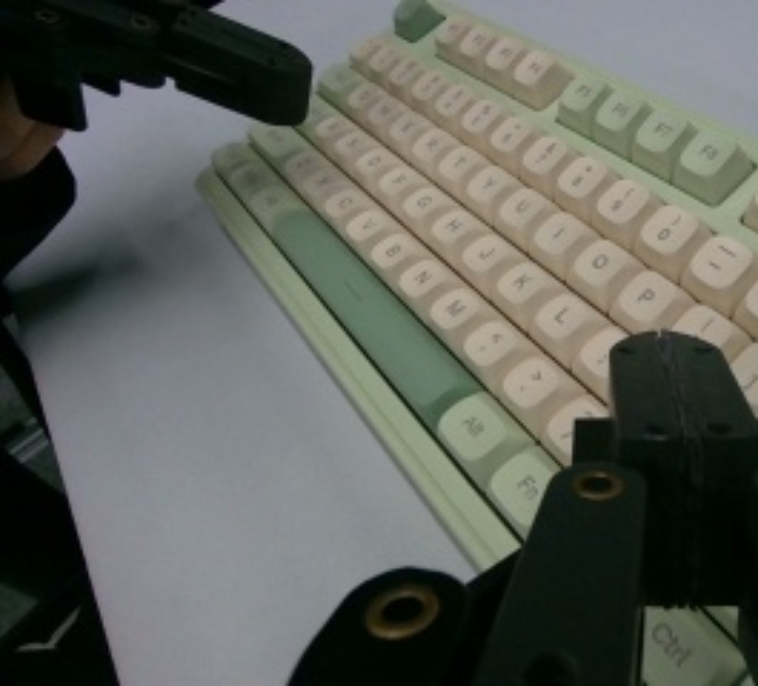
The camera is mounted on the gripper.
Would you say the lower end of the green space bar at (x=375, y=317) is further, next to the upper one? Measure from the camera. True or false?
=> false
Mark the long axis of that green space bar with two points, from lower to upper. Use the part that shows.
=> (x=455, y=411) and (x=288, y=214)
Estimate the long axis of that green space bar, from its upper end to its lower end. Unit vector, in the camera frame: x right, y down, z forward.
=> x=0.42, y=0.55, z=-0.72
